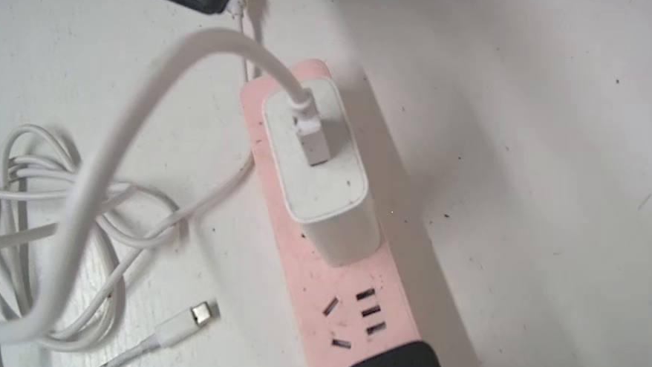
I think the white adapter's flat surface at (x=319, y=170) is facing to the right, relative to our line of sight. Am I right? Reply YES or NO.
NO
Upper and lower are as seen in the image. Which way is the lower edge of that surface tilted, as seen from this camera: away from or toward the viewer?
Toward.
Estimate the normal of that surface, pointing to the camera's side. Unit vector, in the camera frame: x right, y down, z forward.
(-0.17, -0.34, -0.93)
